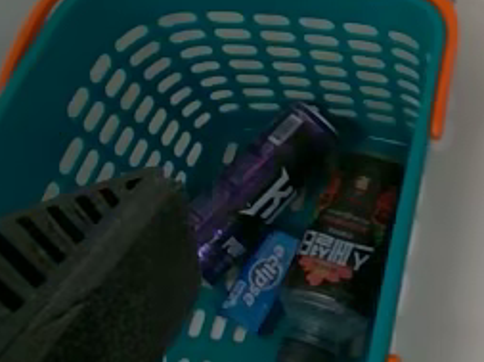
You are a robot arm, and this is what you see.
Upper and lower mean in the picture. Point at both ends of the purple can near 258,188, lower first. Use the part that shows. 190,268 and 321,113
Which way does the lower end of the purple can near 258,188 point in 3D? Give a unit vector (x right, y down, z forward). x=-0.63, y=0.78, z=0.00
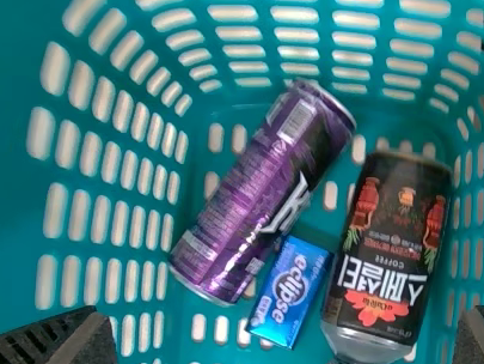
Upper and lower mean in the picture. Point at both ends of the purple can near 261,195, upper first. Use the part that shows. 330,94 and 196,292
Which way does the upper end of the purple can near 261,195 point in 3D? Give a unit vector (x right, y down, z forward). x=0.56, y=-0.83, z=0.01
